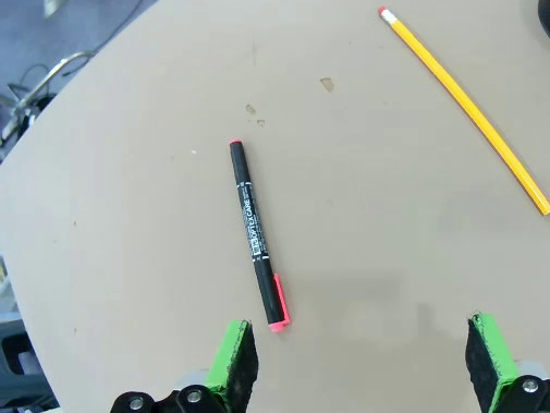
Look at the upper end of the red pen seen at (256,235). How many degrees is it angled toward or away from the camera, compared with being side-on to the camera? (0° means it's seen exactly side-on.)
Away by 11 degrees.
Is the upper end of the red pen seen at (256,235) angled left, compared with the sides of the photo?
Yes.
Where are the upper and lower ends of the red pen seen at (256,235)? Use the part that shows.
(234,140) and (281,330)
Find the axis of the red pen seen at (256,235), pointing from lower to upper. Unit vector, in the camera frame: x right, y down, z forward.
[-0.24, -0.94, 0.24]
